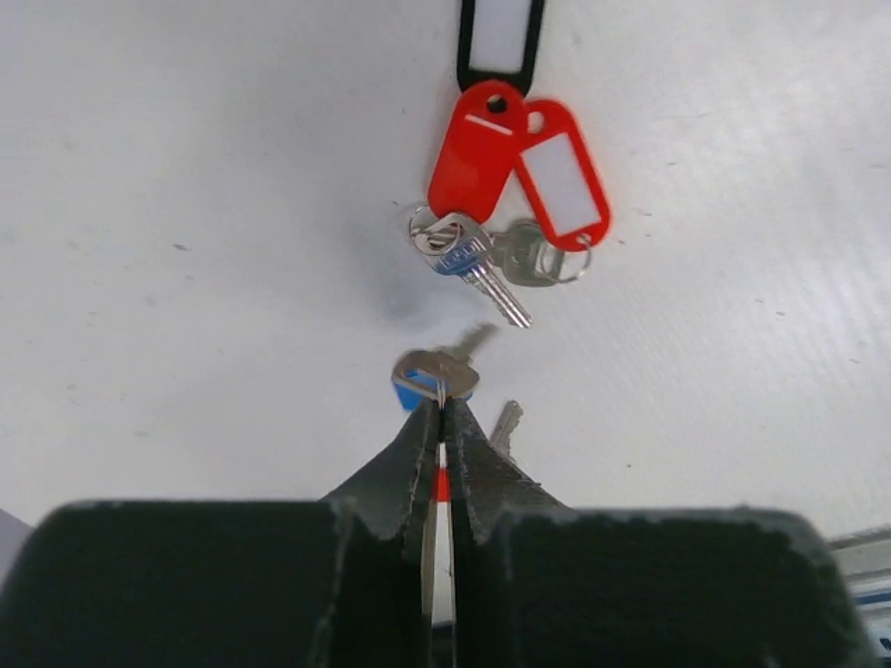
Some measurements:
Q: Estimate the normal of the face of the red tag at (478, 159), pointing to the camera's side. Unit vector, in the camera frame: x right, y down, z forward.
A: x=-0.15, y=0.65, z=-0.74
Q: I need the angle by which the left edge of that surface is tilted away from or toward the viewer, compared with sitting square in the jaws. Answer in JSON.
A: {"direction": "away", "degrees": 8}
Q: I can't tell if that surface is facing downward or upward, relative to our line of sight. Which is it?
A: Down.
